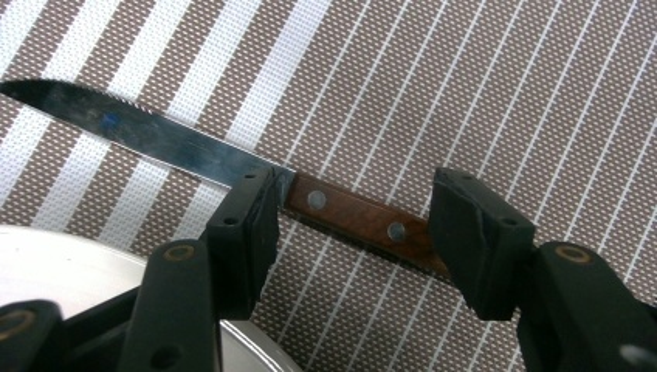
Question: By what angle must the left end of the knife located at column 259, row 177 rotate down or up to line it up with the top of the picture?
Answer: turn it 22° down

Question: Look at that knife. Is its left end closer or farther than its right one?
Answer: farther

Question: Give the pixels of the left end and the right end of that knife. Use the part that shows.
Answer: column 5, row 74 and column 453, row 257

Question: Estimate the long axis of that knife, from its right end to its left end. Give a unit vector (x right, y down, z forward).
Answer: x=-0.93, y=-0.37, z=0.07

